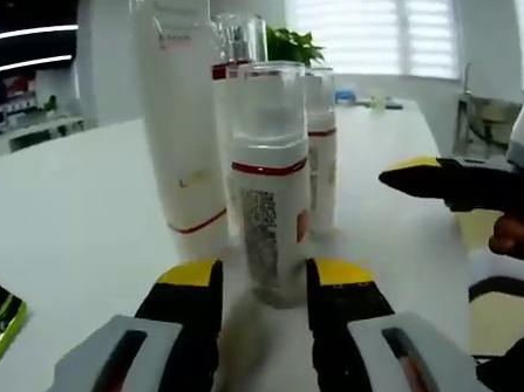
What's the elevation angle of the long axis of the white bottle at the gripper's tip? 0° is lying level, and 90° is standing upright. 88°
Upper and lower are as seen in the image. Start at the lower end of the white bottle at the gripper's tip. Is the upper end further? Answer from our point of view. No
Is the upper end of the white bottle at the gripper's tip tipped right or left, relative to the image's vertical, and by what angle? 2° left
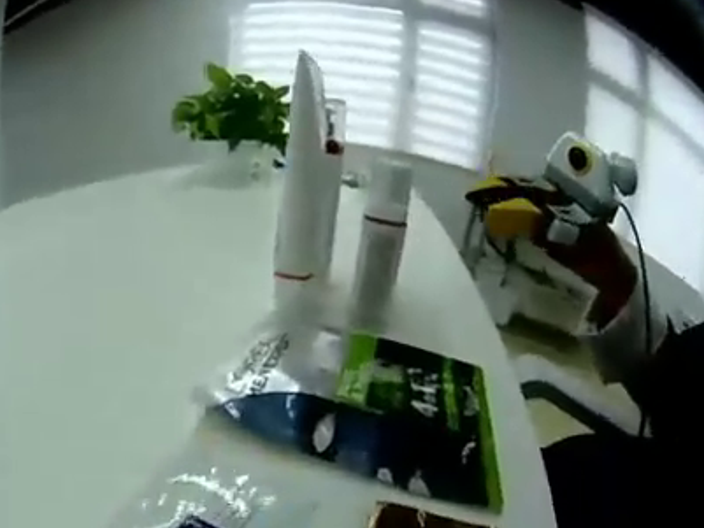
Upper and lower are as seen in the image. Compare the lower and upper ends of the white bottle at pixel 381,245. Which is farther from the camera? Lower
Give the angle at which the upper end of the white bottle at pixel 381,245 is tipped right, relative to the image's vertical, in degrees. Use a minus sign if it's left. 10
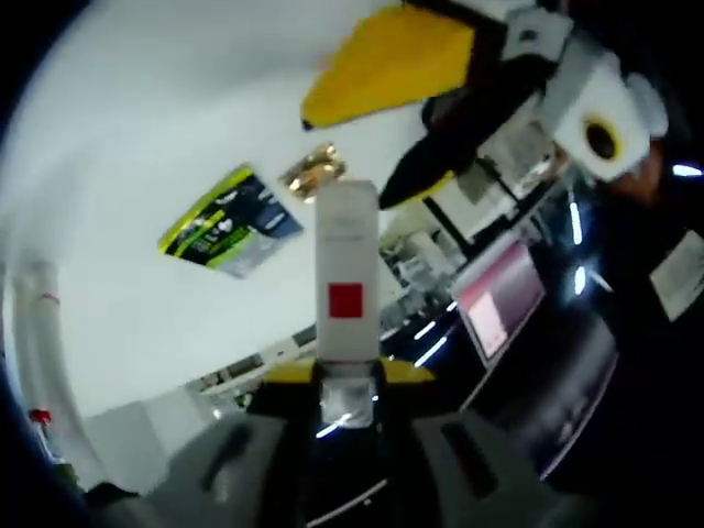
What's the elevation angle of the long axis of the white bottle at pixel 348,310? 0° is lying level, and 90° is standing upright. 54°
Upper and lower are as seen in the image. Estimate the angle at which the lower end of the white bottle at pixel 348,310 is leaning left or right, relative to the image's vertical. 1° right
